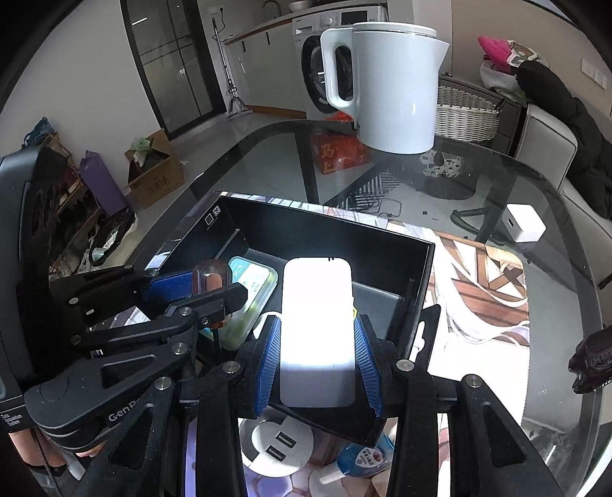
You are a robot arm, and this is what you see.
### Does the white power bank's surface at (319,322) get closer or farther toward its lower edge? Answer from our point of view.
Closer

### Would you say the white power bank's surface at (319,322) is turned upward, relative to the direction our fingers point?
Yes

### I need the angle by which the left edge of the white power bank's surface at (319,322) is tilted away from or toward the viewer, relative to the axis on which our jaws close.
Away from the viewer by 1°

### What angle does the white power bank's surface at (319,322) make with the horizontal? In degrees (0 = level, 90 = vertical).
11°

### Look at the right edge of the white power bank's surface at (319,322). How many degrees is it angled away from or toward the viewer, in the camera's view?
Toward the viewer by 1°

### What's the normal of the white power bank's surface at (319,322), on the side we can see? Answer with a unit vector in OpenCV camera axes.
x=-0.06, y=-0.51, z=-0.86

